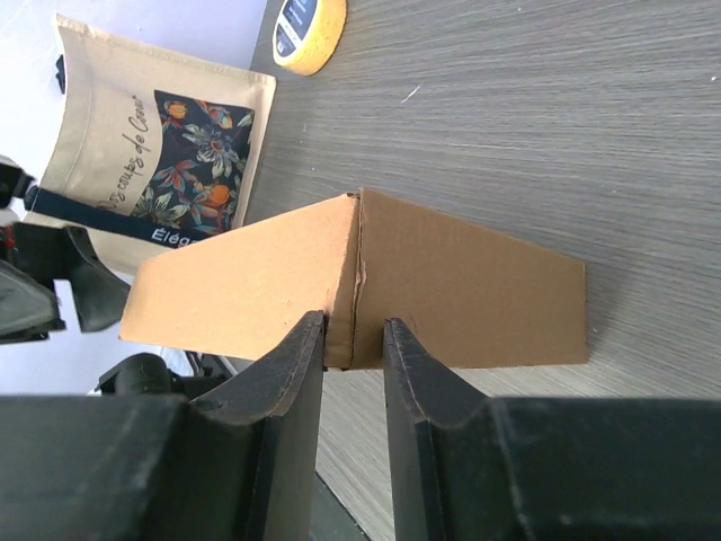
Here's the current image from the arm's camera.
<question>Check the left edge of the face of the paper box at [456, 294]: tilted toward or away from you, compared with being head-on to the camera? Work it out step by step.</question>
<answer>Normal (right, down, forward): x=0.65, y=-0.06, z=-0.76
Result: Toward me.</answer>
